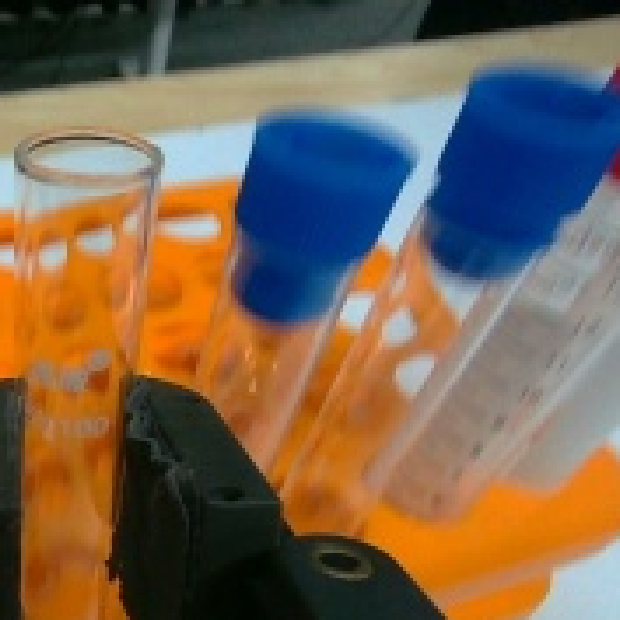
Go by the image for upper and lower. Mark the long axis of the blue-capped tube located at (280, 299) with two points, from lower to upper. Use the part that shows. (227, 464) and (338, 117)
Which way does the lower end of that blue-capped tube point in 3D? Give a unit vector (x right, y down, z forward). (-0.23, 0.71, 0.66)
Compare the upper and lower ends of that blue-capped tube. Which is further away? lower
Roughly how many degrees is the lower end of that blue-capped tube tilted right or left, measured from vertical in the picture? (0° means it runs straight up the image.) 18 degrees left
